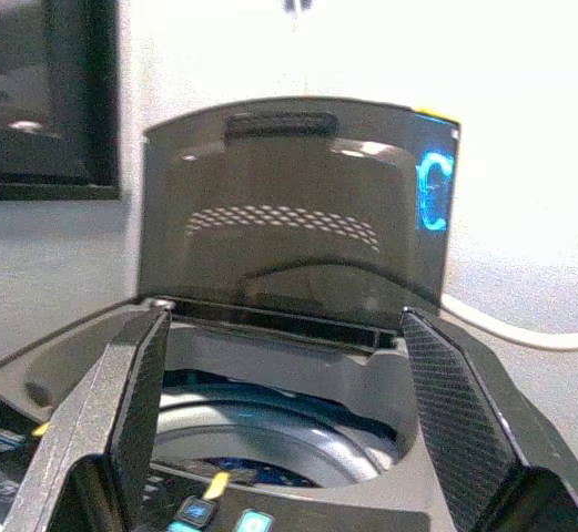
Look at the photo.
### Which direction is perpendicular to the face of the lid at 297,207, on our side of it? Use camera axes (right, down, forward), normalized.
[-0.33, 0.16, -0.93]

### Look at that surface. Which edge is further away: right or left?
the left edge

